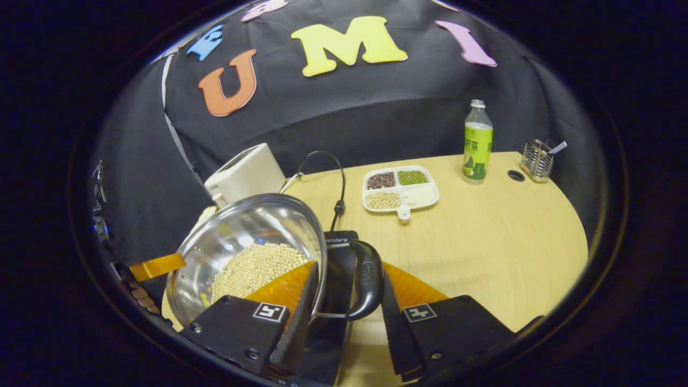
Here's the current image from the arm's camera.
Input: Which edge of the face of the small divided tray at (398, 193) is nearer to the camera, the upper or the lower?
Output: the lower edge
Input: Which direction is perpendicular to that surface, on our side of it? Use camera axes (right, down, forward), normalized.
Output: x=-0.27, y=-0.76, z=-0.59
